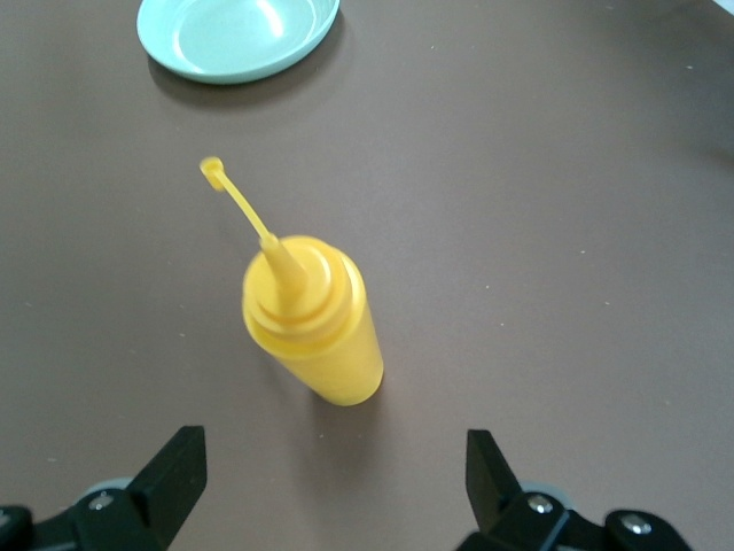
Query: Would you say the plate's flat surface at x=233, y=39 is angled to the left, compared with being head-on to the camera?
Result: Yep
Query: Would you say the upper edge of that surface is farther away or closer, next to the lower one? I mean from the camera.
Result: Farther away
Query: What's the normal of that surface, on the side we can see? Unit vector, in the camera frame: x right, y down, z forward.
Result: [-0.10, -0.43, -0.90]
